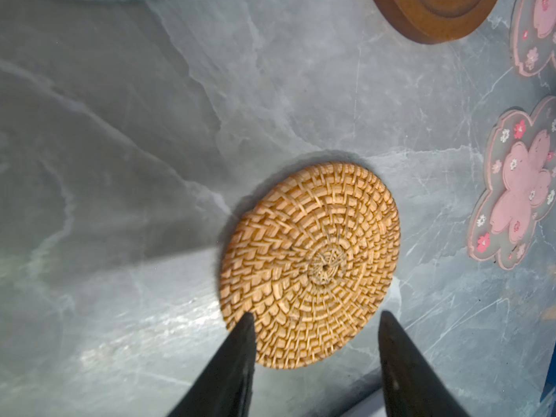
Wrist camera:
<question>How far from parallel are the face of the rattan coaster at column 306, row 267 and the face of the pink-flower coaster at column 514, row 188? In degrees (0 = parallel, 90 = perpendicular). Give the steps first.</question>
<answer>Normal (right, down, forward): [0.35, 0.31, -0.88]
Other normal: [0.36, 0.32, -0.88]
Result: 1 deg.</answer>
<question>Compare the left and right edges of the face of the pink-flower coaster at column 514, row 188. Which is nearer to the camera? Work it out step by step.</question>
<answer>Normal (right, down, forward): [0.36, 0.32, -0.88]
Result: Left.</answer>
